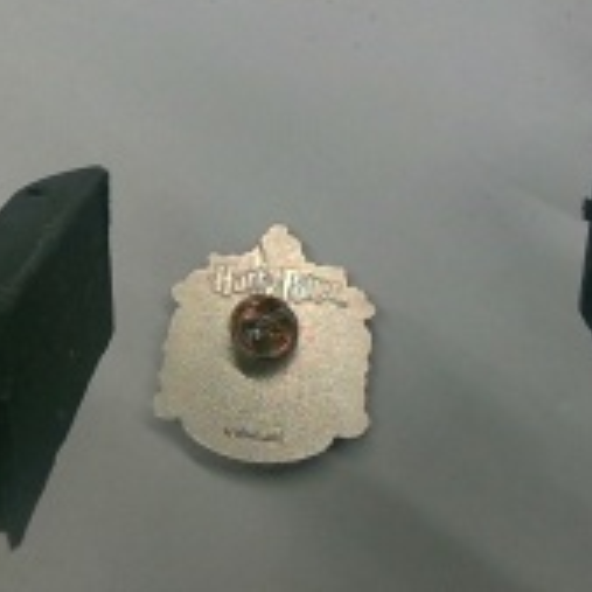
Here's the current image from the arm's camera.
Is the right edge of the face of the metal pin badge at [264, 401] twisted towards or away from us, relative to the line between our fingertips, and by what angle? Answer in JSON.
{"direction": "towards", "degrees": 3}
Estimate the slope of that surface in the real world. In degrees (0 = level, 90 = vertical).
2°.
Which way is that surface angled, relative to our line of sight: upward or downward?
Up.
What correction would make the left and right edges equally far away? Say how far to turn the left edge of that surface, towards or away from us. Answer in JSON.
{"turn": "towards", "degrees": 4}
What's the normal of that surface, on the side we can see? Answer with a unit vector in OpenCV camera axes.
[-0.03, -0.38, -0.92]
